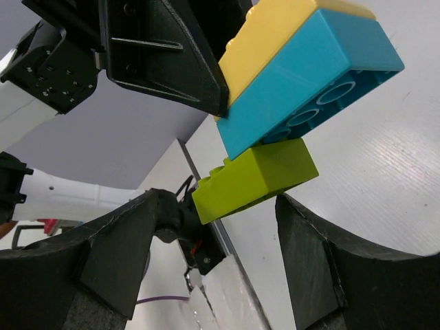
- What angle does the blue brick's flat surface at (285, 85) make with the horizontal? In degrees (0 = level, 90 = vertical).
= 31°
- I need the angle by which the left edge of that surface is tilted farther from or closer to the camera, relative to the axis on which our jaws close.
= 54° farther from the camera
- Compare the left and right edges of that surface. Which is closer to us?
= the right edge
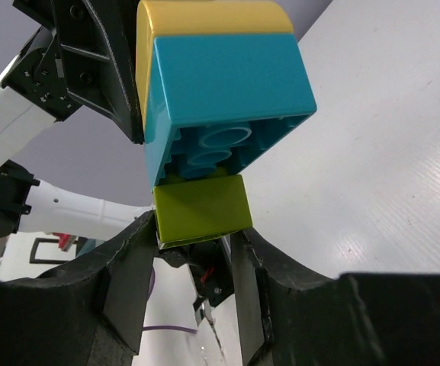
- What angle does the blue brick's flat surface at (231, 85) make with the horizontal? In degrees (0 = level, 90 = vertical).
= 62°
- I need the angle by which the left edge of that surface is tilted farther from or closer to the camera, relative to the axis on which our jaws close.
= 9° closer to the camera
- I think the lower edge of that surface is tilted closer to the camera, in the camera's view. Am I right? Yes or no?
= yes
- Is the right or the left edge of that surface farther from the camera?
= the right edge
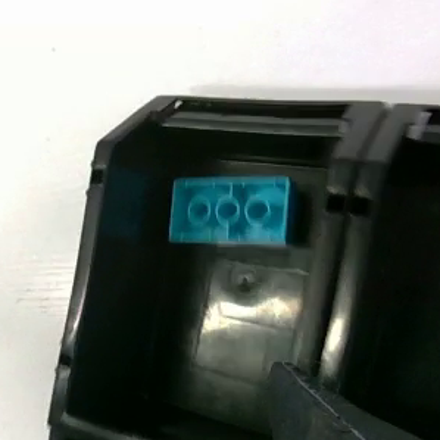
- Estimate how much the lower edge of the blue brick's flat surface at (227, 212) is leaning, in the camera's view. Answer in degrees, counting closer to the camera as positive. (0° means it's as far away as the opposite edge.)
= 10
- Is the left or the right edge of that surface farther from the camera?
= the left edge
